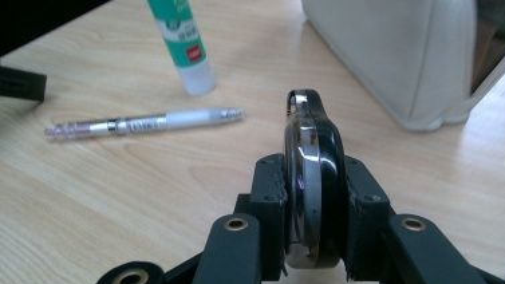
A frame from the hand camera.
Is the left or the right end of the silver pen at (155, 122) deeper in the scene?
left
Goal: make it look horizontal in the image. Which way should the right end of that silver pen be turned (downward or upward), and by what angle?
turn it 6 degrees down
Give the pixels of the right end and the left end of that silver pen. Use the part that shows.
(243, 113) and (45, 134)
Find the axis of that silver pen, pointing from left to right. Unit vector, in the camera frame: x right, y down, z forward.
[0.98, -0.09, -0.19]
